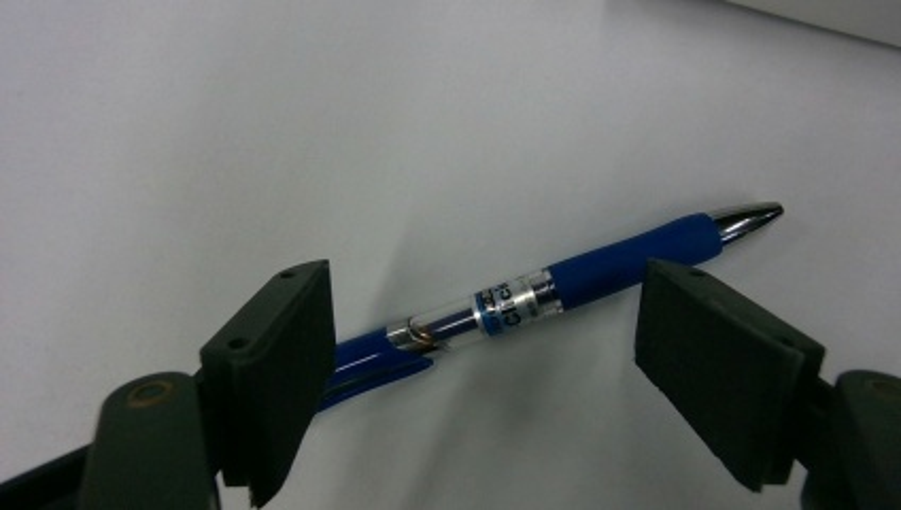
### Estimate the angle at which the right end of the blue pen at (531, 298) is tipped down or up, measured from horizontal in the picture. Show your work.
Ends: right (778, 203); left (313, 381)
Result: Up by 21°.

